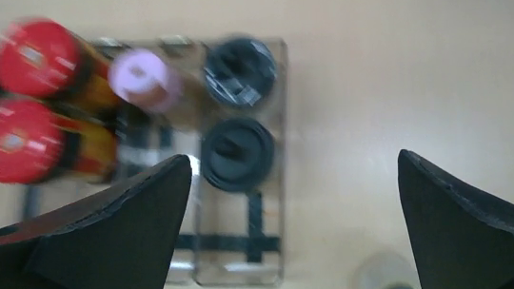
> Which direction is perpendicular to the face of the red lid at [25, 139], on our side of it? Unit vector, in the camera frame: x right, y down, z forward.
[-0.16, -0.12, -0.98]
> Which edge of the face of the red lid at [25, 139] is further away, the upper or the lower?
upper
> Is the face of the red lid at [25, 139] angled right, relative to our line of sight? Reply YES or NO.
NO
